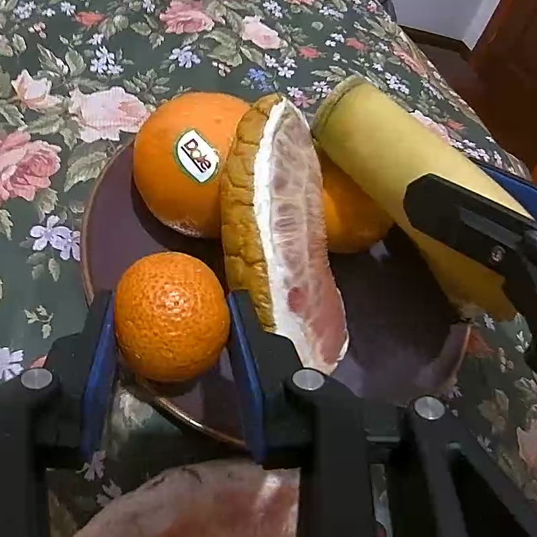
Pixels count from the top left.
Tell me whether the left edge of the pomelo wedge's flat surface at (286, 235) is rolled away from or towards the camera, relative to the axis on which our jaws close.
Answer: Towards.
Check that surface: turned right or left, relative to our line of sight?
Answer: Right.
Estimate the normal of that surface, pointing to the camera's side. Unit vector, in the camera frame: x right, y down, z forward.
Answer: [0.67, -0.01, -0.74]
